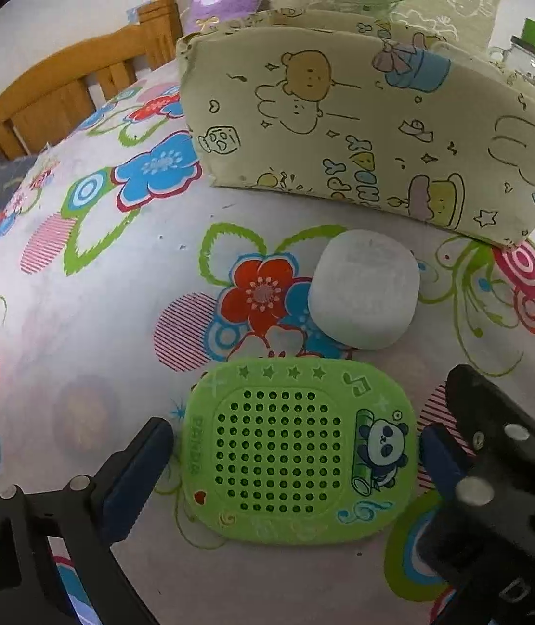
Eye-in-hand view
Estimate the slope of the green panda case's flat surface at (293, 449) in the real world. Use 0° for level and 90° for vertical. 1°
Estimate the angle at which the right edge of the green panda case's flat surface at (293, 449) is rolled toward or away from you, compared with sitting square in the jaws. toward me by 1°
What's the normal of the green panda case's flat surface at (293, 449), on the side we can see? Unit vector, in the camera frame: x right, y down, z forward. [-0.08, -0.42, -0.90]
